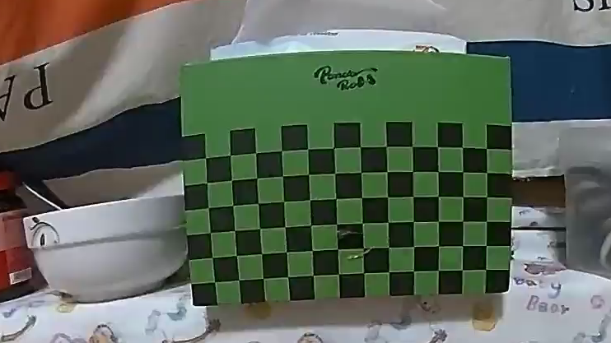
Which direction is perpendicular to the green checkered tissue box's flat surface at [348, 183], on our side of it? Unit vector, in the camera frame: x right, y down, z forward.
[-0.04, -0.02, -1.00]
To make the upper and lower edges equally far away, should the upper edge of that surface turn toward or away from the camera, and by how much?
0°
